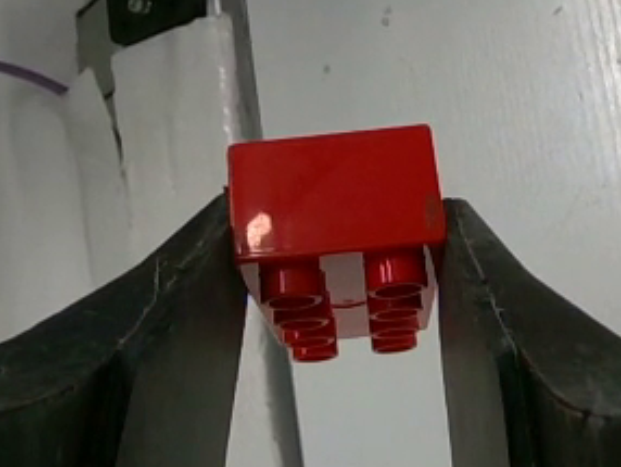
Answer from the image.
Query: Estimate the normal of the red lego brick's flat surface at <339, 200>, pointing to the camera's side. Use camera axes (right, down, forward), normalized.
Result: x=-0.08, y=-0.28, z=-0.96
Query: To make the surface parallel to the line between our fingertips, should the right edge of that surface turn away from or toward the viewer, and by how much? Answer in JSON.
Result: {"turn": "none", "degrees": 0}
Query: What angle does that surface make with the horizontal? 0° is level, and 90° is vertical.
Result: 38 degrees
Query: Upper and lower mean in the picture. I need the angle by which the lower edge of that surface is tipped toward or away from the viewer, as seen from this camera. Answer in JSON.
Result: {"direction": "toward", "degrees": 19}
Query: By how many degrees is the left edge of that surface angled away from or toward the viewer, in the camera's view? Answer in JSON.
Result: {"direction": "away", "degrees": 3}
